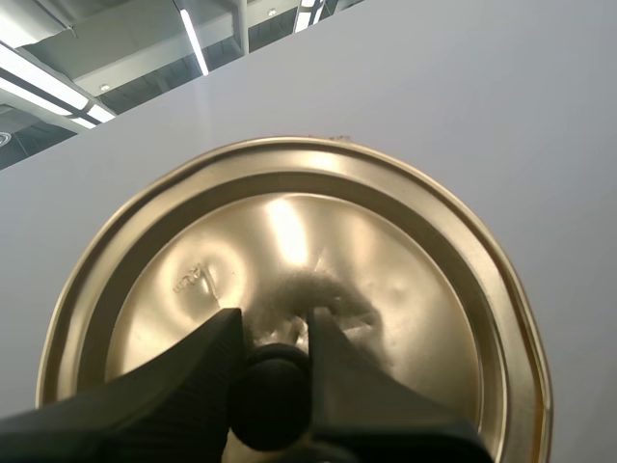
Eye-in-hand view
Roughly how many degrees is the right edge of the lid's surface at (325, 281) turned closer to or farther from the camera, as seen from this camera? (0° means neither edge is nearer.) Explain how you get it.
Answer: Normal (right, down, forward): (-0.07, -0.08, -0.99)
Result: closer by 1°
